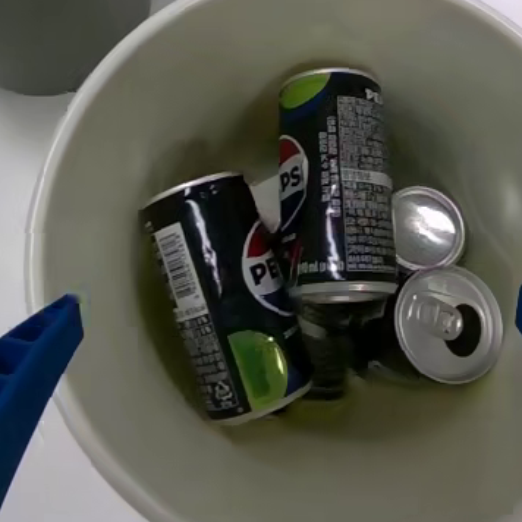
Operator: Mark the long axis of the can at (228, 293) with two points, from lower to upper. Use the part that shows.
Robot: (265, 415) and (194, 179)
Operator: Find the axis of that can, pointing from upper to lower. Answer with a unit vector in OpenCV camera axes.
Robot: [0.31, 0.95, -0.10]
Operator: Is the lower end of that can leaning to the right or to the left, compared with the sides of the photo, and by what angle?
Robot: To the right by 17°
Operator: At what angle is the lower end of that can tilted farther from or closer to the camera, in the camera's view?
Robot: Closer to the camera by 4°
